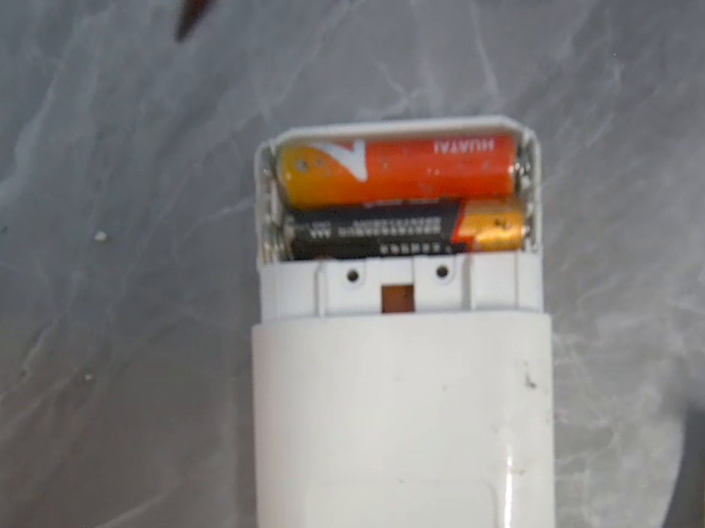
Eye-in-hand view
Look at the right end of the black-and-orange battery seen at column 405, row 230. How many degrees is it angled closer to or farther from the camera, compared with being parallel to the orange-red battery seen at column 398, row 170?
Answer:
1° farther.
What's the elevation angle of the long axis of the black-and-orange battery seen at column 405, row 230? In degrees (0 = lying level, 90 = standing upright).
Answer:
5°.
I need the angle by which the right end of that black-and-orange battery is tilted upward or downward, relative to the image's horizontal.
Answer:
4° up.
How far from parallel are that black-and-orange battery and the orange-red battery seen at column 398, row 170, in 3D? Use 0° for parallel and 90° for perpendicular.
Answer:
2°.
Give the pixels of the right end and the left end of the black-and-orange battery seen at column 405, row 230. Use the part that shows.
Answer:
column 525, row 222 and column 285, row 238
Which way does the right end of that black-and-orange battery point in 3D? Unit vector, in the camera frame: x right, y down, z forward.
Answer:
x=0.99, y=-0.08, z=-0.15
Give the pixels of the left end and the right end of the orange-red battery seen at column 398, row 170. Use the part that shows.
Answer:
column 278, row 175 and column 518, row 166
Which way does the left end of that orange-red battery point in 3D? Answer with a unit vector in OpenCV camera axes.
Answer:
x=-0.98, y=0.04, z=0.17
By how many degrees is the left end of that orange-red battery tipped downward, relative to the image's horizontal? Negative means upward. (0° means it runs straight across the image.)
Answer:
2
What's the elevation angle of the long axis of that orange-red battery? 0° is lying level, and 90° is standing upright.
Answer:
5°.
